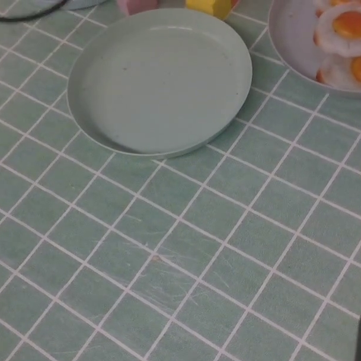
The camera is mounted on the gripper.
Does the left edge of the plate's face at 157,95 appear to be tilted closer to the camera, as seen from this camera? No
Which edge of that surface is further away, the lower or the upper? Upper
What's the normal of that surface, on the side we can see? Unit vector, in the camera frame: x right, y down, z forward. x=-0.16, y=-0.53, z=-0.84
